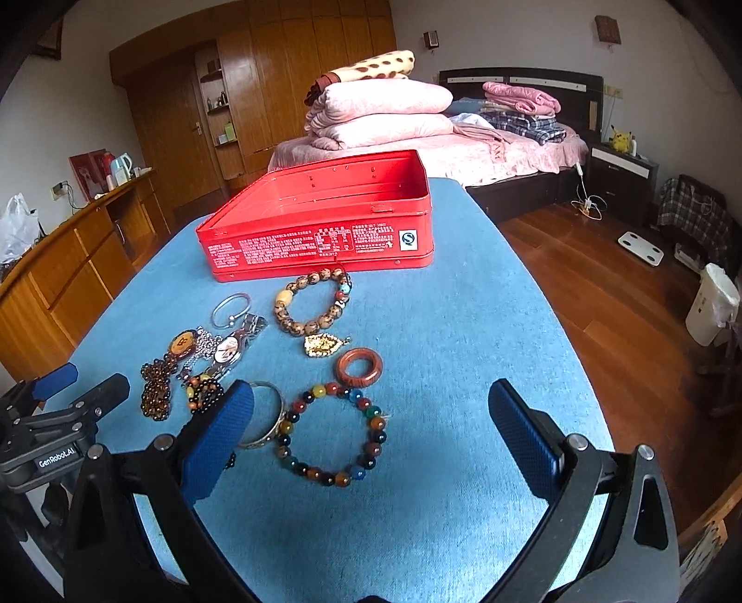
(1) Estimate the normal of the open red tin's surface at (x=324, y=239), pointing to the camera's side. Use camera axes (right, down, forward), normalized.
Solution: (-0.10, 0.64, -0.77)
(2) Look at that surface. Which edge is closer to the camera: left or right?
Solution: Right.
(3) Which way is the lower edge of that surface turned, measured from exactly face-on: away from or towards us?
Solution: Away.
